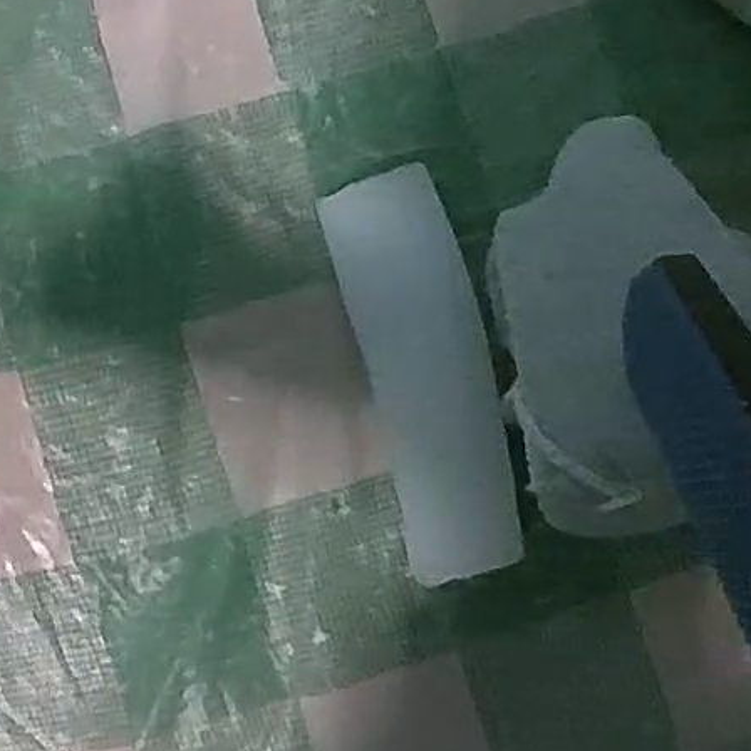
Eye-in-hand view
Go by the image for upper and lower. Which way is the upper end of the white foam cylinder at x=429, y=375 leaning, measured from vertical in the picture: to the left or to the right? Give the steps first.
Ends: upper x=380, y=172; lower x=475, y=577
Result: Left
